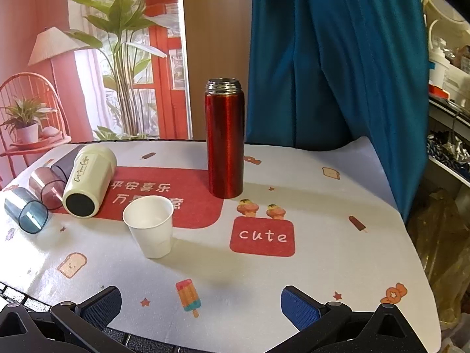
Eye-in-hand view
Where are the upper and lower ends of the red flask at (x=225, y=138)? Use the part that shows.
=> (x=225, y=78) and (x=225, y=199)
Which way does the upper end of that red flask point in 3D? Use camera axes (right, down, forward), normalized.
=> x=0.03, y=-0.87, z=-0.49
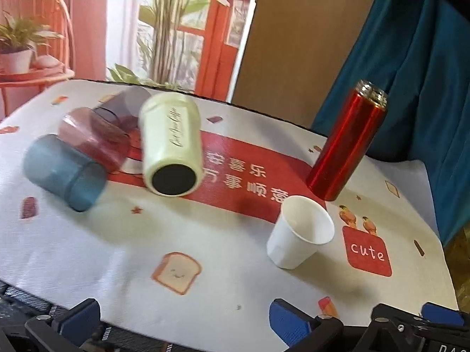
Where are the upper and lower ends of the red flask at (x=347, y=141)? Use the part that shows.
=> (x=373, y=84) and (x=317, y=196)
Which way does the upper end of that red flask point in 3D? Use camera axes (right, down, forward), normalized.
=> x=0.24, y=-0.78, z=-0.58
